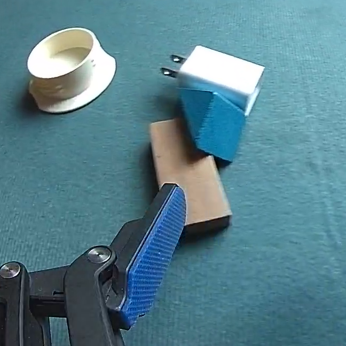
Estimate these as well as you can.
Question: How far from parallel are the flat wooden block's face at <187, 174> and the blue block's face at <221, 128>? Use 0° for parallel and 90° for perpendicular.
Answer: 64°.

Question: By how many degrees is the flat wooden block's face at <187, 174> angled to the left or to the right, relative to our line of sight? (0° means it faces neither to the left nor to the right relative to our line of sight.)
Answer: To the left by 7°.

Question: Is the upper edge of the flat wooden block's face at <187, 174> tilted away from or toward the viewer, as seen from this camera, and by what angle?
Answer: Away from the viewer by 29°.

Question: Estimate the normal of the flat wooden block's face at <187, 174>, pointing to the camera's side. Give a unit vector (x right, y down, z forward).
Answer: x=-0.14, y=-0.48, z=-0.86

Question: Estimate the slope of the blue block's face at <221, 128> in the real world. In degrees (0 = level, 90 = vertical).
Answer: 64°.

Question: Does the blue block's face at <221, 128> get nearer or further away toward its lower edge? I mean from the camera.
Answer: Further away.

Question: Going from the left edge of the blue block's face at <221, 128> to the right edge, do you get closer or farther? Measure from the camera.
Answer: Farther.

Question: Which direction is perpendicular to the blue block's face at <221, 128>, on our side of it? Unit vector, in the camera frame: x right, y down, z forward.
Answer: x=0.62, y=0.24, z=-0.75

